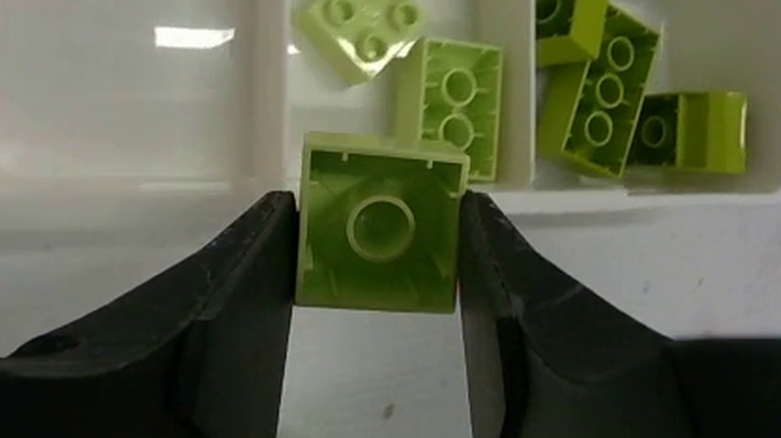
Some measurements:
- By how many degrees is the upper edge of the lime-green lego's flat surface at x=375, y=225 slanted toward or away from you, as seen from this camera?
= Toward by 8°
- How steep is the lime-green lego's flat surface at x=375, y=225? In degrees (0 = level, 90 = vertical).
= 21°
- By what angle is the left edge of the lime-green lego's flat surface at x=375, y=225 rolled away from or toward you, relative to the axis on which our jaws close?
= Toward by 5°
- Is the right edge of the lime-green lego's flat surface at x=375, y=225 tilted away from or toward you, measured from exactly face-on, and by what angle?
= Away by 1°
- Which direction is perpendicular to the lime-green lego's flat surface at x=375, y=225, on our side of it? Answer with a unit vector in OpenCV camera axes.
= x=0.05, y=0.13, z=-0.99
